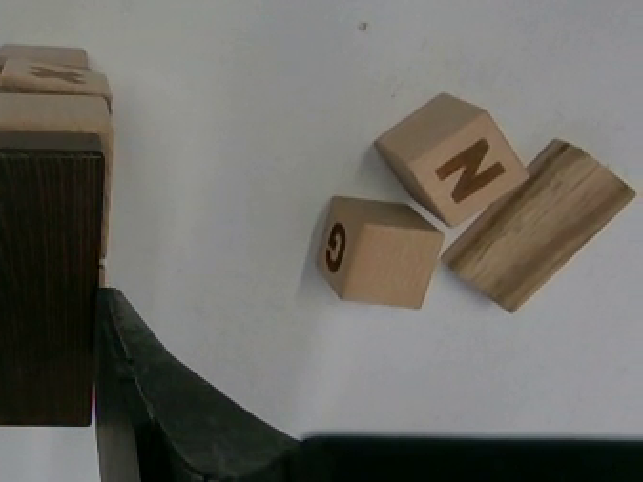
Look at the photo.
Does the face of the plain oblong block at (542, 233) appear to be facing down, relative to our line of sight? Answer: Yes
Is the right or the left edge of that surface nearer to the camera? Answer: The left edge
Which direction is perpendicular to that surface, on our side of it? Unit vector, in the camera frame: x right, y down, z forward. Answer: (0.27, 0.38, -0.89)
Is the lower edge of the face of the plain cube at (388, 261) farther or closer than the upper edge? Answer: Farther
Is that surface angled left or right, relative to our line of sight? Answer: Right
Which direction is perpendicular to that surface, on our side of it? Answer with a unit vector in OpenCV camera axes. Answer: (0.30, 0.38, -0.88)
